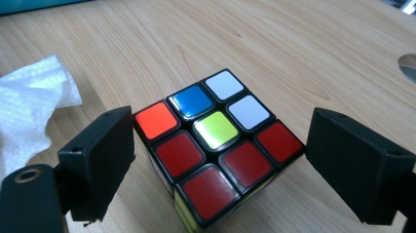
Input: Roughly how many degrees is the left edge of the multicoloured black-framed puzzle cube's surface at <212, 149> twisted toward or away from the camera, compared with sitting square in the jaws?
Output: 2° toward the camera
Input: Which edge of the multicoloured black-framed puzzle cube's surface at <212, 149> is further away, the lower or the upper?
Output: the upper edge
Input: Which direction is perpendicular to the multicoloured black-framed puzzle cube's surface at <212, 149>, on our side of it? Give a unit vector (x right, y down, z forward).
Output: [0.08, -0.48, -0.87]
